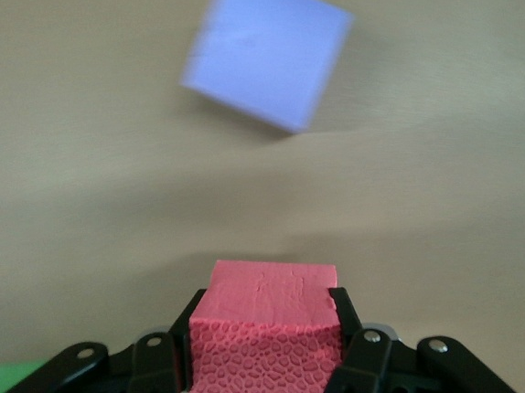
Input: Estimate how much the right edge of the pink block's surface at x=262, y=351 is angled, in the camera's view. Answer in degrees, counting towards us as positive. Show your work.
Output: Normal (right, down, forward): [-0.05, 0.03, -1.00]
Result: 3
